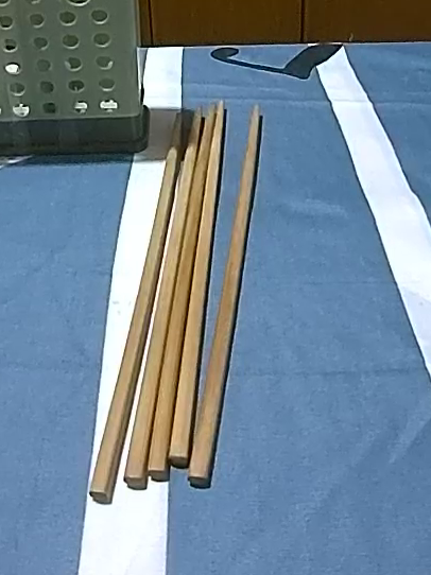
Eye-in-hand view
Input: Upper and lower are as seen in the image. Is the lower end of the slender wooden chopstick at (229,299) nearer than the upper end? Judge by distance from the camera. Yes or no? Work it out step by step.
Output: Ends: lower (195,487); upper (258,108)
Axis, upper to lower (right, down, forward): [-0.13, 0.69, -0.71]
Result: yes
